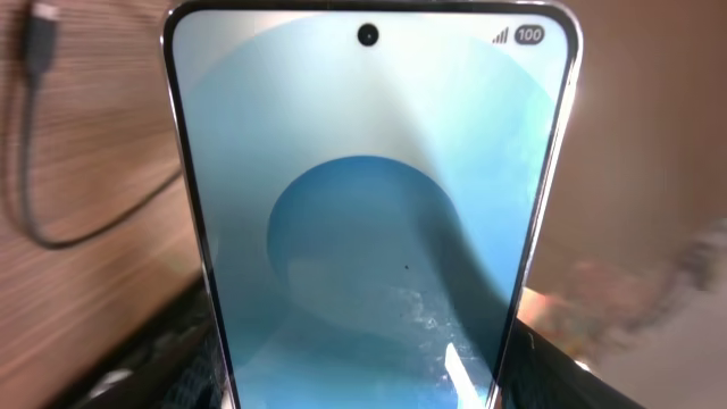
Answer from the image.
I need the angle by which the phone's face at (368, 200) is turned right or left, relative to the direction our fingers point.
2 degrees left

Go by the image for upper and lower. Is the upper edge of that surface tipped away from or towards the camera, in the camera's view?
towards

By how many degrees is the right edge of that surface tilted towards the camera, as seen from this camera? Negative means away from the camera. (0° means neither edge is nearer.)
1

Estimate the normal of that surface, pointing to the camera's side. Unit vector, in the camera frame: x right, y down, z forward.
(-0.04, 0.41, -0.91)

